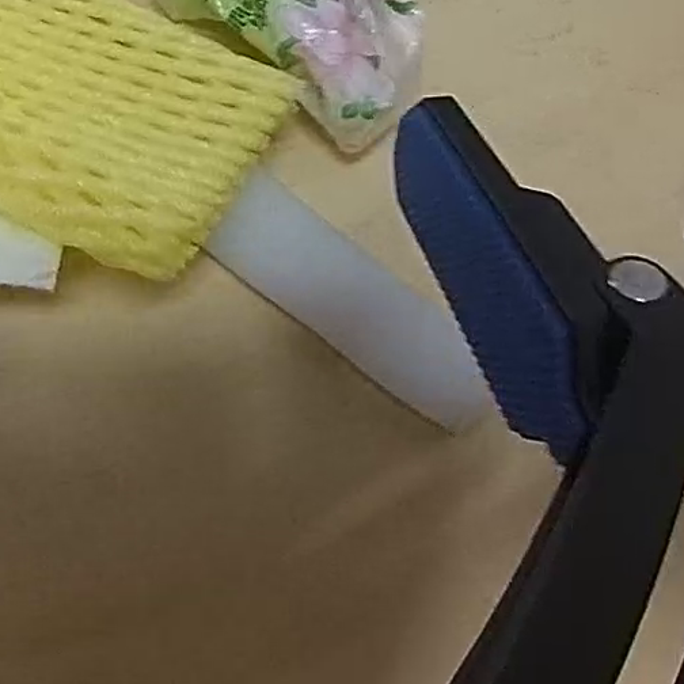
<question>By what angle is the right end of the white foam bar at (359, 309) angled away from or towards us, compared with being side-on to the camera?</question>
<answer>away by 9 degrees</answer>
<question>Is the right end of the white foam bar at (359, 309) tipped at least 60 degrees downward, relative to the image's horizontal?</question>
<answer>no</answer>
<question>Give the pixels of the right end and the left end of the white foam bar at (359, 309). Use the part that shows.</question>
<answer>(492, 413) and (227, 200)</answer>
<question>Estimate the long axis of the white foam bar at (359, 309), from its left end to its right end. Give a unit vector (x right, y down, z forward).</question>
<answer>[0.75, 0.64, 0.15]</answer>
